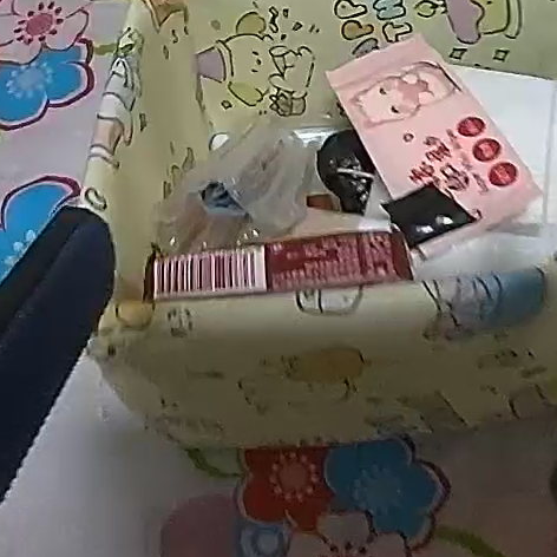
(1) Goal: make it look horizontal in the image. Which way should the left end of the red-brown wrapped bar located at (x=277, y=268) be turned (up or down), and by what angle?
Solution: turn it 6 deg up
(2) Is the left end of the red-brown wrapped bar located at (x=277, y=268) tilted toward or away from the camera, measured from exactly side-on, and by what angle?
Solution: 9 deg away
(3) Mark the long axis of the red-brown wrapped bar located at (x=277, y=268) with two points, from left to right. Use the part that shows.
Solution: (x=142, y=280) and (x=411, y=251)
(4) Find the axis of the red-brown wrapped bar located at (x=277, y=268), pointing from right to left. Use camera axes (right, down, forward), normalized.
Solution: x=-0.98, y=0.12, z=0.15
